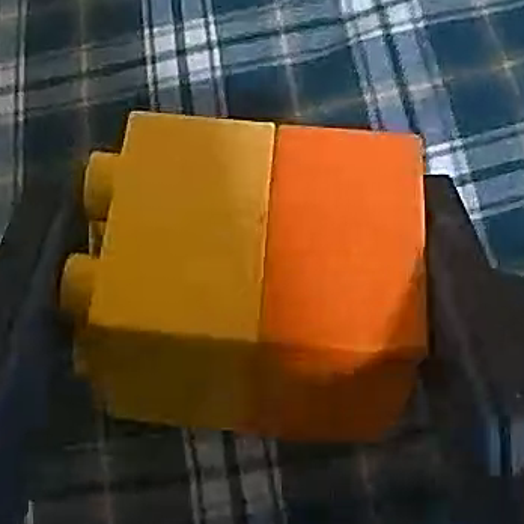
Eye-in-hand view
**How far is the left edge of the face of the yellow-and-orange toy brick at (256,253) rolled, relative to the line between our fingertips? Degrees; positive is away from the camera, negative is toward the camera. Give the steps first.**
Normal (right, down, forward): (0.03, -0.44, -0.90)
Line between the fingertips: (1.00, 0.00, 0.03)
Result: 0

